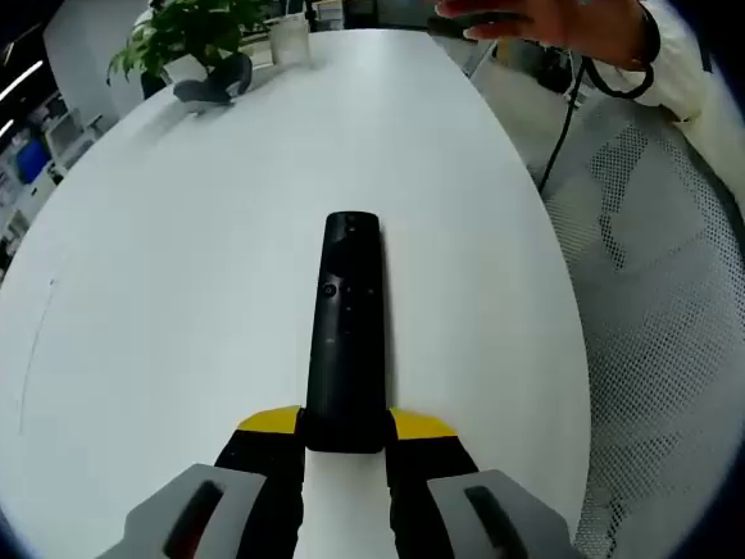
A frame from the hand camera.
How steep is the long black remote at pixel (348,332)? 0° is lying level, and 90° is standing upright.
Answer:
2°
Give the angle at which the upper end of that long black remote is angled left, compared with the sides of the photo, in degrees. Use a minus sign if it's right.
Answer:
0
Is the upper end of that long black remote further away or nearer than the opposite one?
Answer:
further away
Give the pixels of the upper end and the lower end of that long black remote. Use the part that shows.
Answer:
(348,211) and (347,452)
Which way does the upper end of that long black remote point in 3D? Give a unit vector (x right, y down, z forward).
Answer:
x=-0.04, y=-0.88, z=0.48
